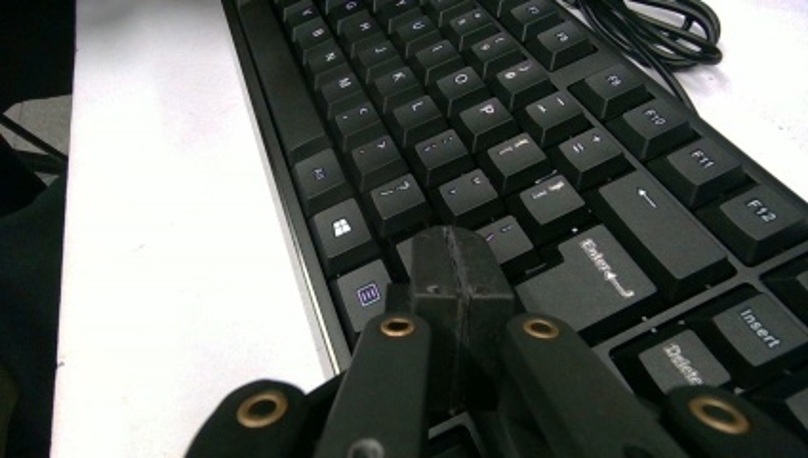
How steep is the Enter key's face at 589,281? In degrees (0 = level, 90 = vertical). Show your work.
Normal (right, down, forward): (-0.20, -0.49, -0.85)
Up: (-0.17, -0.50, -0.85)
Result: 2°
